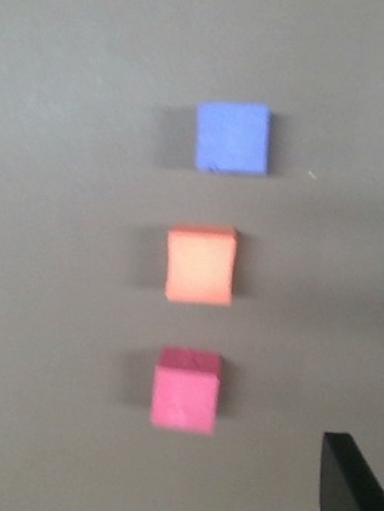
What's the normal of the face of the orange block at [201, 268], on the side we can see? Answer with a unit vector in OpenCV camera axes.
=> (-0.11, 0.21, -0.97)
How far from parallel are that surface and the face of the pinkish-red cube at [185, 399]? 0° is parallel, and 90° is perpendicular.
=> 1°
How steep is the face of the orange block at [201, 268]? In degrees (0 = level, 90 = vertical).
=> 3°
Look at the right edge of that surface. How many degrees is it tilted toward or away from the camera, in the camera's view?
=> toward the camera by 5°
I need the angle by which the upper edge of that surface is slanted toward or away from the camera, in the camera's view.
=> toward the camera by 13°
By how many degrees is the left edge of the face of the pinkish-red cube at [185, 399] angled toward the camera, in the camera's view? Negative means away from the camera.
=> -6
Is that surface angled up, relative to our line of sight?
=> no
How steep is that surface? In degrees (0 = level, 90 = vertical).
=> 2°
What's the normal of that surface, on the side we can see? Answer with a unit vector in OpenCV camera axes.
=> (-0.09, 0.20, -0.98)
